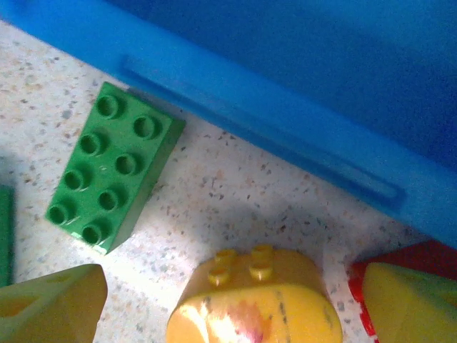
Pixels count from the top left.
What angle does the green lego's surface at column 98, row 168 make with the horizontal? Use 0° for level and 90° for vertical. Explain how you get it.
Normal (right, down, forward): [-0.12, 0.11, -0.99]
Up: [-0.13, 0.13, -0.98]
Result: 1 degree

